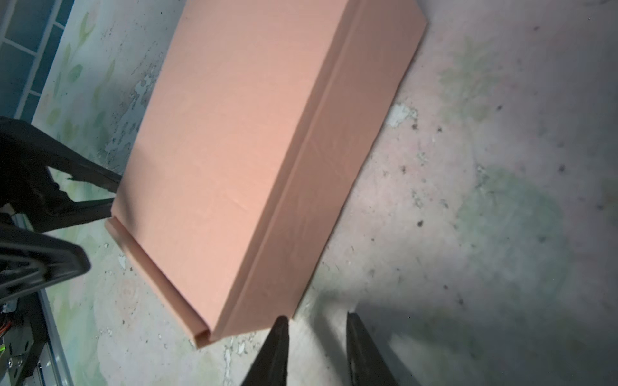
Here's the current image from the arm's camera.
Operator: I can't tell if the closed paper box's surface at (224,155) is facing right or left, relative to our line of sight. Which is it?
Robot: left
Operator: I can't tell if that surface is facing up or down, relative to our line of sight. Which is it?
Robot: up
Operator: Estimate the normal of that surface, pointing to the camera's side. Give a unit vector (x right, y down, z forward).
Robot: x=-0.47, y=-0.18, z=-0.86
